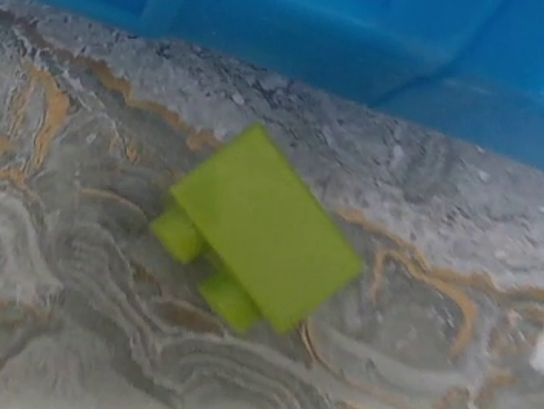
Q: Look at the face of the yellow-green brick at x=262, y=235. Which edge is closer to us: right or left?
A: the left edge
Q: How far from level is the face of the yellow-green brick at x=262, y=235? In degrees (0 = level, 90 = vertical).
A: 3 degrees
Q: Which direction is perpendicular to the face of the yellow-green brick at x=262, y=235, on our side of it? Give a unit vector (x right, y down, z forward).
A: x=0.20, y=-0.01, z=-0.98
